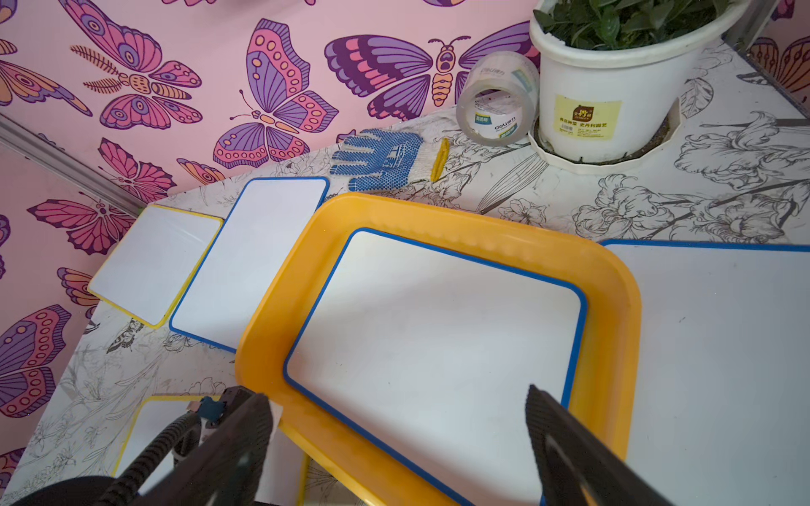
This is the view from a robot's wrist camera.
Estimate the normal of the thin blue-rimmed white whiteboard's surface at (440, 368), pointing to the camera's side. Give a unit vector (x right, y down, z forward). (-0.31, -0.47, -0.82)
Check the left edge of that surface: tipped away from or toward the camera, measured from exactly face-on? Away
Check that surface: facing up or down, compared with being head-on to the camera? Up
